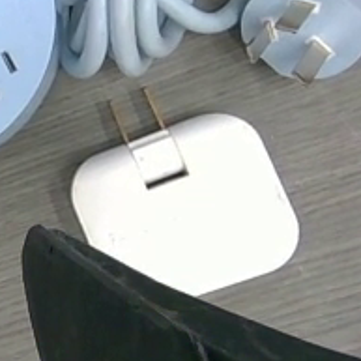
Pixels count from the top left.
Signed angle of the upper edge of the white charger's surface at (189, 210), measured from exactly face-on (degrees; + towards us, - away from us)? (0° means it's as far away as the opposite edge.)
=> 2
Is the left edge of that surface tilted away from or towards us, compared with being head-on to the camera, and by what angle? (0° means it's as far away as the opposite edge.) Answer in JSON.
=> {"direction": "towards", "degrees": 10}
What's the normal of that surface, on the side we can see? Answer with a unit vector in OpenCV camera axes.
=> (0.17, 0.00, -0.99)
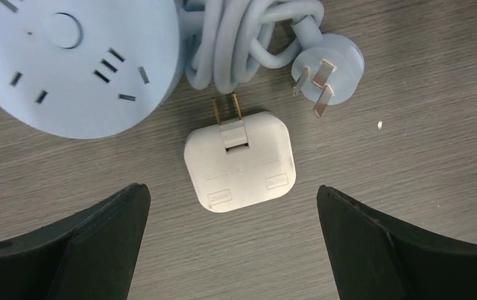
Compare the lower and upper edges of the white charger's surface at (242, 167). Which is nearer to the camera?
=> Upper
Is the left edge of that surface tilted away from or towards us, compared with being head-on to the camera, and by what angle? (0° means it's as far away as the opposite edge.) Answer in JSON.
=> {"direction": "towards", "degrees": 8}
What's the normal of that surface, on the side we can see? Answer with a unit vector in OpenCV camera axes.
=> (0.12, 0.34, -0.93)
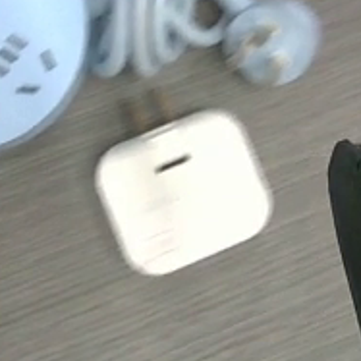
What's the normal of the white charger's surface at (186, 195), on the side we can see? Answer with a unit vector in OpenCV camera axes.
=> (0.16, -0.02, -0.99)
